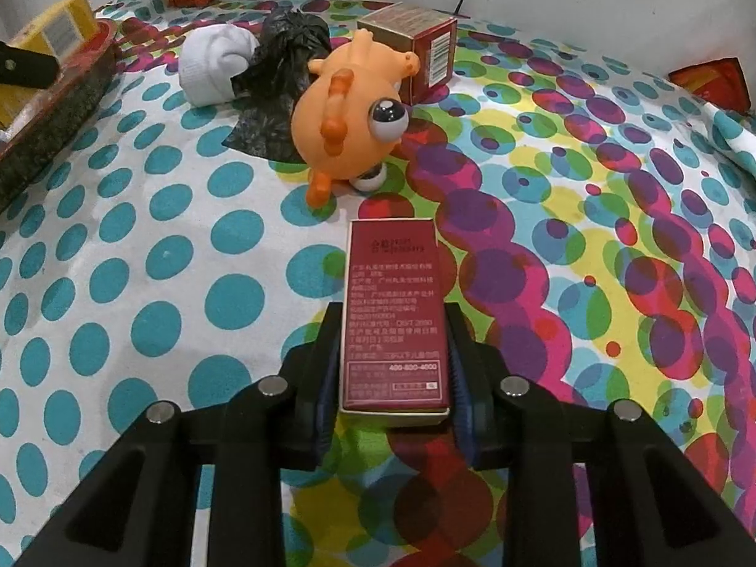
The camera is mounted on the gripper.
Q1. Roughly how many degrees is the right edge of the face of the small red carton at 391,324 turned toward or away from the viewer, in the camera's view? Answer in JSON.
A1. {"direction": "toward", "degrees": 1}

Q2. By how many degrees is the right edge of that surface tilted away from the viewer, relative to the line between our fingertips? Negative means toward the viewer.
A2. -1

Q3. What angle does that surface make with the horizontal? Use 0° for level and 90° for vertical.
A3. 1 degree

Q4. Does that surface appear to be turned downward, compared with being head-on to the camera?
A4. No

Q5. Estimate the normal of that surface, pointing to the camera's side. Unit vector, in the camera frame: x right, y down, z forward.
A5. x=-0.04, y=-0.49, z=-0.87

